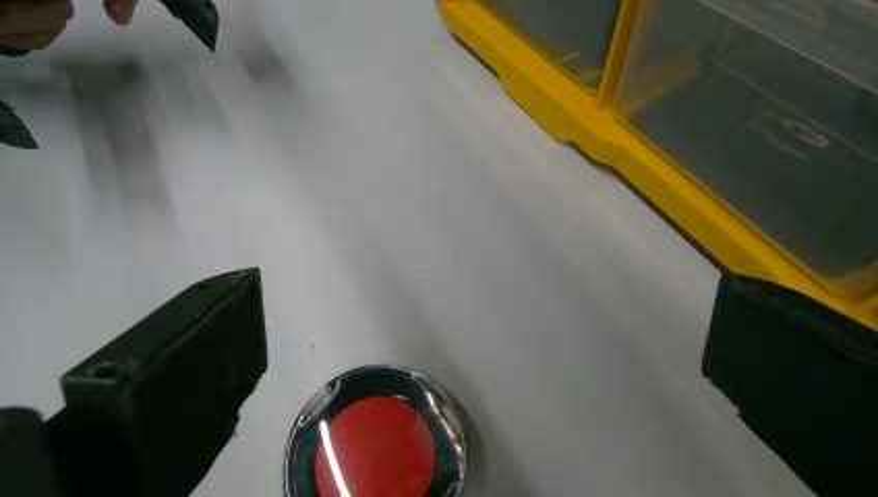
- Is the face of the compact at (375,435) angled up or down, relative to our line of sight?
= Up
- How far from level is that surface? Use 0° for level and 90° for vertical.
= 2°
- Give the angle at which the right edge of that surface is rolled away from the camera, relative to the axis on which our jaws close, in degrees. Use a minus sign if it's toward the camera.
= -4
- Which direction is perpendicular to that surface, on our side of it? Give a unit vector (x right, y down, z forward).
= [-0.06, -0.51, -0.86]
